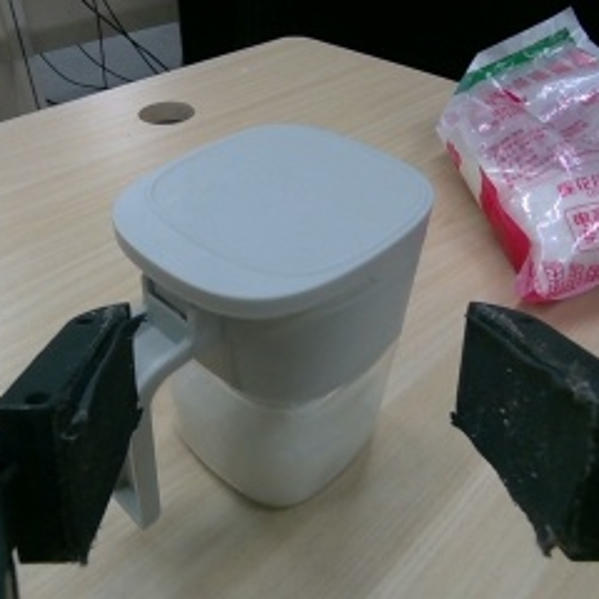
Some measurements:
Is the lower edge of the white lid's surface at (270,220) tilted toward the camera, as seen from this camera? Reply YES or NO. YES
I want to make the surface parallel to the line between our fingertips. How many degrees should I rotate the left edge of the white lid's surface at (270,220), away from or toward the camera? turn it 1 deg toward the camera
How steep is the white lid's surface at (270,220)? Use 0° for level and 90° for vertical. 3 deg
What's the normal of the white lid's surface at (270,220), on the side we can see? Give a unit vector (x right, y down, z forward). (0.04, -0.72, -0.69)
